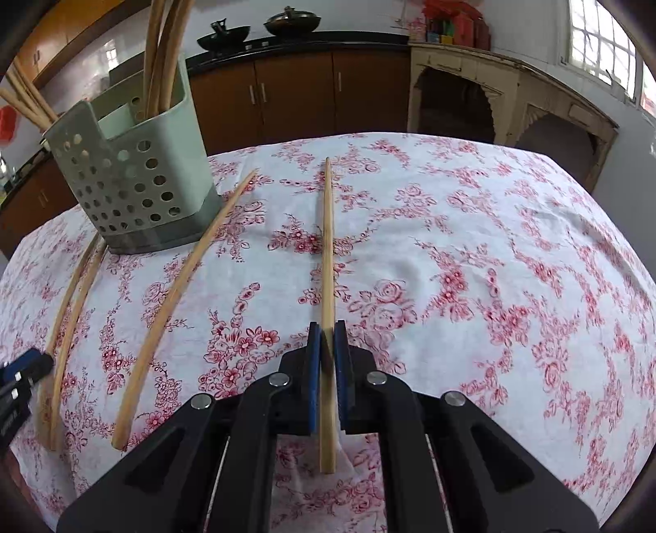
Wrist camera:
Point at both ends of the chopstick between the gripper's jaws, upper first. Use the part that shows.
(328, 158) and (327, 473)
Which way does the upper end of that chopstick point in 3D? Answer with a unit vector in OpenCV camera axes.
(0.00, -0.76, 0.65)
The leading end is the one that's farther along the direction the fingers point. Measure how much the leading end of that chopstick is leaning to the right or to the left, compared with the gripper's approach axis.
0°.
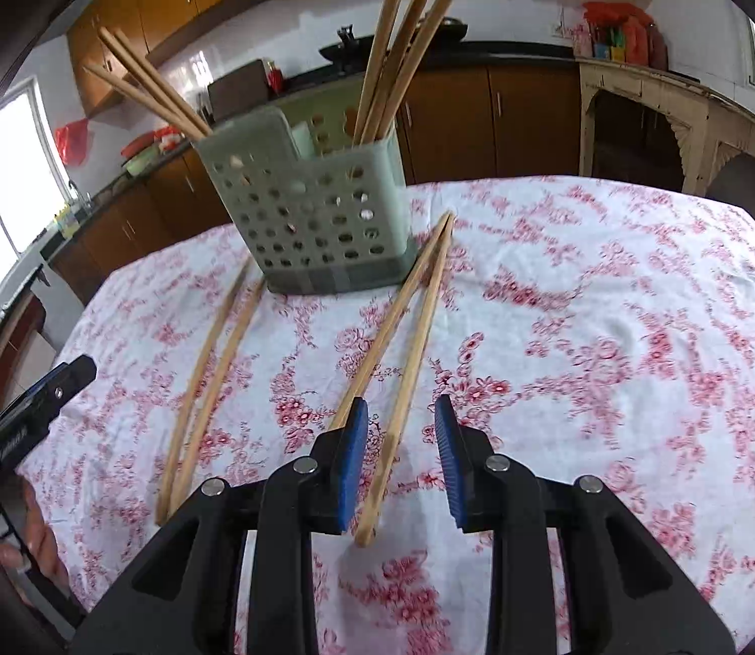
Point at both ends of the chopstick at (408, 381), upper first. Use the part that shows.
(453, 214) and (360, 546)
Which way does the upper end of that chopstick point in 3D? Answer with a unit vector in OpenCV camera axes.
(0.30, -0.77, 0.57)
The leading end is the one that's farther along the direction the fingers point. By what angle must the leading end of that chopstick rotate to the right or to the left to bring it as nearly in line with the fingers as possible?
Turn it left by 18°.
